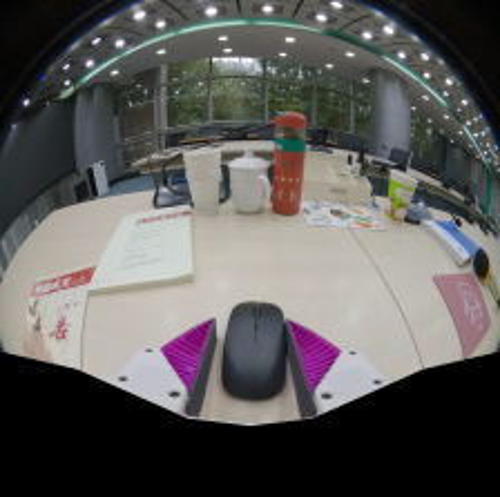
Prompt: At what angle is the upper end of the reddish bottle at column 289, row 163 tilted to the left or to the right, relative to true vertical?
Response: 0 degrees

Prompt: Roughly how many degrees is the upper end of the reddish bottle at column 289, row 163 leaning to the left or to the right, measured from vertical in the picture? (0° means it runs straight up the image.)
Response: 4 degrees right

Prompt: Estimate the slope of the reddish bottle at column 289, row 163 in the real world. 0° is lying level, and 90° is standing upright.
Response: 86 degrees

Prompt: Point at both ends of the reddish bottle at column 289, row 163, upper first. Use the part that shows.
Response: column 292, row 113 and column 284, row 215

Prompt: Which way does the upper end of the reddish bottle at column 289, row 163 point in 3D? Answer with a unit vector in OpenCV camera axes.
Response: (0.02, -0.85, -0.53)

